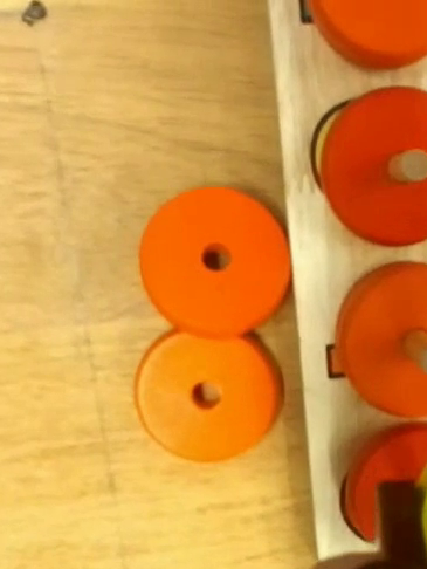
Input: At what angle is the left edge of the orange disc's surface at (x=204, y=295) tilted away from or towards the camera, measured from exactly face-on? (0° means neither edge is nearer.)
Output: 0°
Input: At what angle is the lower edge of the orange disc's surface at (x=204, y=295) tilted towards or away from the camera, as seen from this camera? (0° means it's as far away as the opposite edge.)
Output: Towards the camera by 8°
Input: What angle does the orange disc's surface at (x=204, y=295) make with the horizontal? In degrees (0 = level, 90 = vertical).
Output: 13°
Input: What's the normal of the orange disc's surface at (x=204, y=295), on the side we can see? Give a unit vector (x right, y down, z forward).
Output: x=0.01, y=-0.15, z=-0.99
